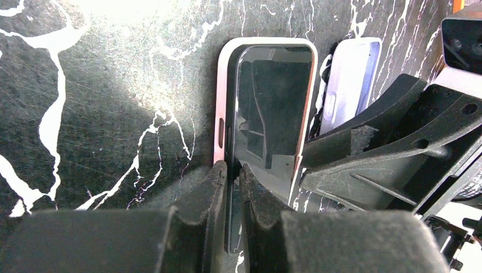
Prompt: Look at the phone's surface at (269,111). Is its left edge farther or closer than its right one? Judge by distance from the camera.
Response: closer

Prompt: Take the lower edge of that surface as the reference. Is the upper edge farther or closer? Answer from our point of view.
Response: closer

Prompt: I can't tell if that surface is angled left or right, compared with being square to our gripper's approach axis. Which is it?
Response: right

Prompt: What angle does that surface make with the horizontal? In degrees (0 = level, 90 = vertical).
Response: 2 deg

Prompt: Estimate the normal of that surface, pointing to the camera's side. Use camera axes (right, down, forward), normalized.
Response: x=0.65, y=0.33, z=-0.69

